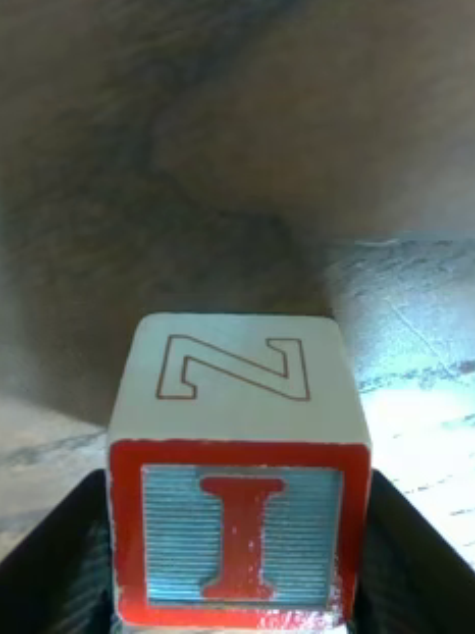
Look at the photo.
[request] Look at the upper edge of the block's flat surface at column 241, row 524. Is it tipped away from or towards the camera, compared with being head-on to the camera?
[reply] towards
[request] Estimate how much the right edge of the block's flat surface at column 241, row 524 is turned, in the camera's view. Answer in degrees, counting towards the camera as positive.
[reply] 2
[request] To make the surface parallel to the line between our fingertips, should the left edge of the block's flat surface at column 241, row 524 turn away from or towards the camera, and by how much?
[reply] turn it 2° towards the camera
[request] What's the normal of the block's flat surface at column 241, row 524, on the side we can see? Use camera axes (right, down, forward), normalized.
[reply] x=-0.03, y=0.33, z=-0.94
